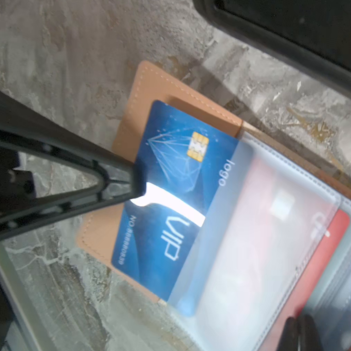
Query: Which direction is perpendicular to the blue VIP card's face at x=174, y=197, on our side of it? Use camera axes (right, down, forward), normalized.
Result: [-0.66, 0.05, -0.75]
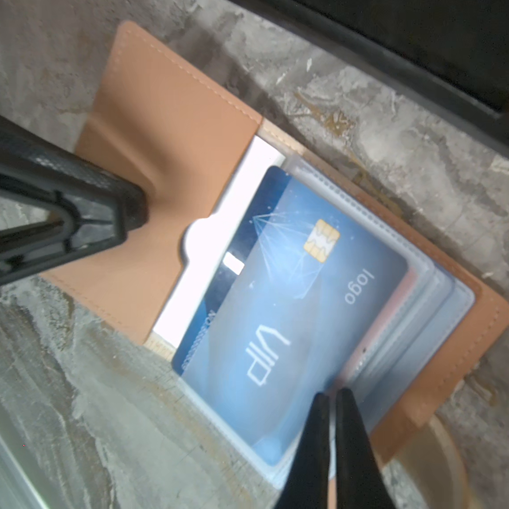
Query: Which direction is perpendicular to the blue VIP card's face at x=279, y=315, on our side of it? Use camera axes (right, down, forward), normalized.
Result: [-0.53, 0.09, -0.84]
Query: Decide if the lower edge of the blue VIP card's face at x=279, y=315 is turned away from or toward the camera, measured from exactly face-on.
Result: away from the camera
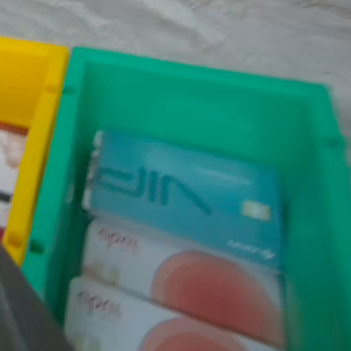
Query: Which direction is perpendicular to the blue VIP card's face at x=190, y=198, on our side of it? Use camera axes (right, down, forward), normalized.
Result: [0.15, -0.56, -0.81]
